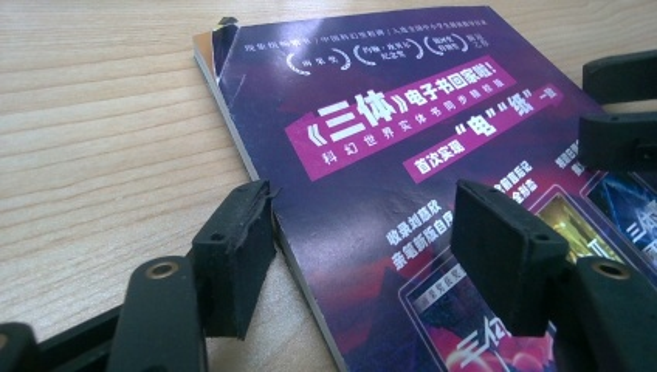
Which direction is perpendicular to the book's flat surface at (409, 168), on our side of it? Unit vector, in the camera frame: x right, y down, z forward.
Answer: (0.22, -0.52, -0.83)
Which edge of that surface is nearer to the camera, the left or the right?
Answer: The left edge
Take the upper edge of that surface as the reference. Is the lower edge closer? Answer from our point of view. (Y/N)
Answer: Y
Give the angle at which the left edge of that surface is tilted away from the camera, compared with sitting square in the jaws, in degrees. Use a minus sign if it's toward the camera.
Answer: -13
